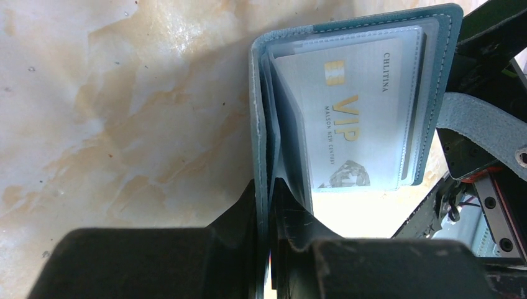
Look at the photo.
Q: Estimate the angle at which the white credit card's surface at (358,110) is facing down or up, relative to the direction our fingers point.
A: 13 deg up
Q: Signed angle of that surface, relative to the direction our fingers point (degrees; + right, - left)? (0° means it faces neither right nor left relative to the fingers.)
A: -4
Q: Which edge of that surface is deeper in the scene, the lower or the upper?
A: The lower edge
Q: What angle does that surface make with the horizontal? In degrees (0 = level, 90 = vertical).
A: 44 deg
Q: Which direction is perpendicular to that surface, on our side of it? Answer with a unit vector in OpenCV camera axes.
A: [-0.08, 0.60, -0.80]
